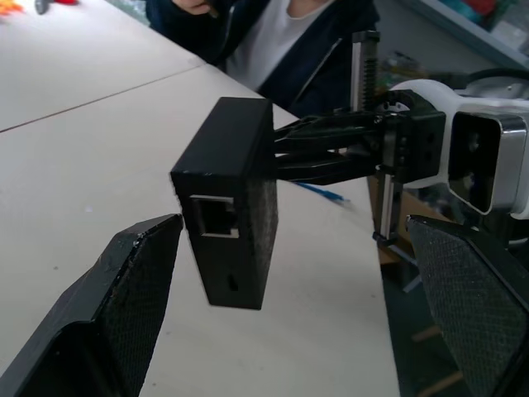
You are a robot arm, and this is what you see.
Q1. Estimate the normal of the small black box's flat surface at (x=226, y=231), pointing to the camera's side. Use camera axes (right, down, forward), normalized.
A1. [-0.12, 0.53, -0.84]

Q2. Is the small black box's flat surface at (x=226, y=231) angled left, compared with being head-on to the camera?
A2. yes

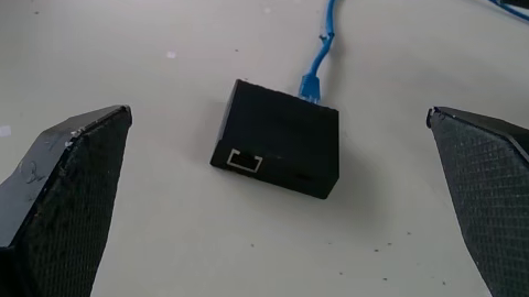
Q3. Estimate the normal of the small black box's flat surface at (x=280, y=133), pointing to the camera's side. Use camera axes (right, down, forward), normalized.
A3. [0.30, -0.58, -0.76]

